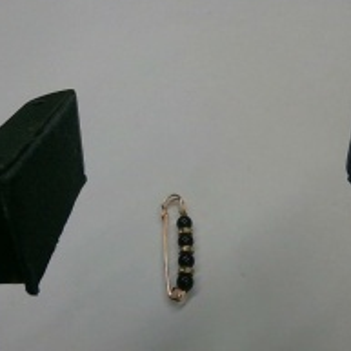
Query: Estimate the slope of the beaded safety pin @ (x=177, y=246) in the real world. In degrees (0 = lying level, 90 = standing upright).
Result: 3 degrees.
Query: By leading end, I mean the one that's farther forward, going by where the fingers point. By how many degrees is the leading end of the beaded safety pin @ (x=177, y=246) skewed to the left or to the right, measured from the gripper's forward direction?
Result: Left by 5 degrees.
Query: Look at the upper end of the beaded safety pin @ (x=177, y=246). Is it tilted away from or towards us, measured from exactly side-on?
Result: Away.
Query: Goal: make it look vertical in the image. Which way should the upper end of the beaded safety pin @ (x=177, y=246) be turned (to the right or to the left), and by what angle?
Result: Turn it right by 4 degrees.
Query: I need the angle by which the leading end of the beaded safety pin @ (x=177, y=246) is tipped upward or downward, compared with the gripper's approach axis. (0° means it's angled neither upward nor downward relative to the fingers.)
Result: Up by 24 degrees.
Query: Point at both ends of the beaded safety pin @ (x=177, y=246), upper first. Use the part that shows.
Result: (x=174, y=195) and (x=181, y=301)
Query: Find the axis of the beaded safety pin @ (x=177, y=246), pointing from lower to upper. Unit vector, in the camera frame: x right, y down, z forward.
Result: x=-0.06, y=-0.73, z=0.68
